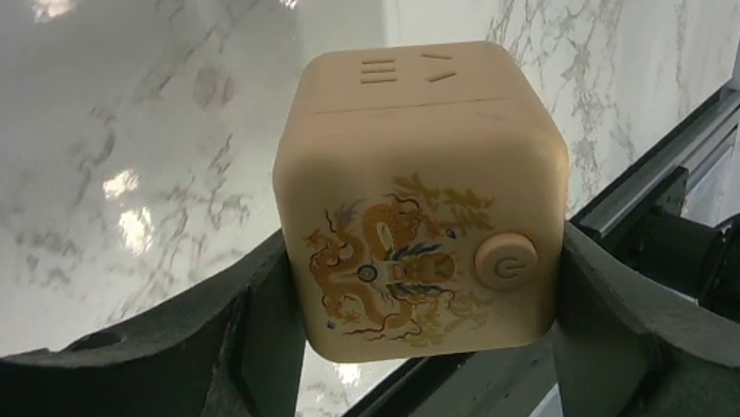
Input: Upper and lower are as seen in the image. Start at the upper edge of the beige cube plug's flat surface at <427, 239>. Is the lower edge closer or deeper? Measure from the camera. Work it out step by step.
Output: Normal (right, down, forward): [-0.03, 0.50, -0.86]
Result: Deeper
